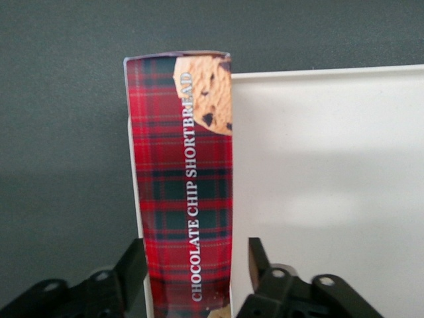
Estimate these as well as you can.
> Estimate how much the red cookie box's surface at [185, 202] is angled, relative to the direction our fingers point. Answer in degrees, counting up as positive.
-1
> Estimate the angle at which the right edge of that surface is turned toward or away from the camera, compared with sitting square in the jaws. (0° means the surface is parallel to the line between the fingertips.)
toward the camera by 2°
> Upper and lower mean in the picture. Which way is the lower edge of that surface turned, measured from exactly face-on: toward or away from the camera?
away from the camera
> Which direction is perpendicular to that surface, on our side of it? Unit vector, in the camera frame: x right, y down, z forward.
(-0.03, 0.16, -0.99)
